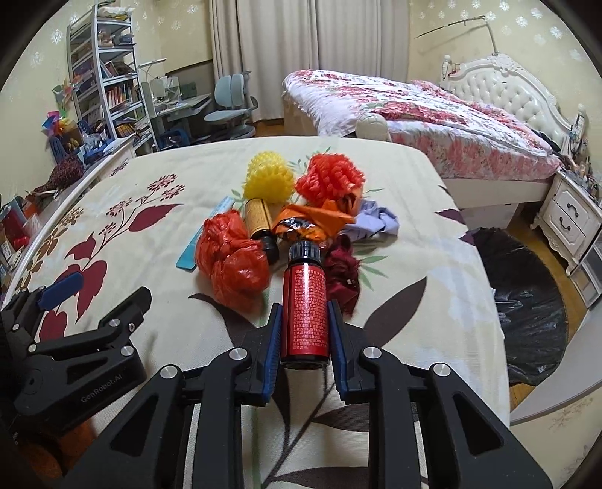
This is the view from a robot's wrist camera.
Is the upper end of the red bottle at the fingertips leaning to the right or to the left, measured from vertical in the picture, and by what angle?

to the right by 1°

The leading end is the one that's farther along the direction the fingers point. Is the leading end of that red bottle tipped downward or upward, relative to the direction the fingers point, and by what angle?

upward by 35°

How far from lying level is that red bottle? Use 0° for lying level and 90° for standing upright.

3°

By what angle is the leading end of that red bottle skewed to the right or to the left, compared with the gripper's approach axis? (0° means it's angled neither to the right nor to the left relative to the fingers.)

to the right by 1°

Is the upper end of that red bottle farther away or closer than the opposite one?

farther away

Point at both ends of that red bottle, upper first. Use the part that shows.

<305, 240> and <304, 369>

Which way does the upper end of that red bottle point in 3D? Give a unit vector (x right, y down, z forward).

(0.02, -0.74, 0.67)

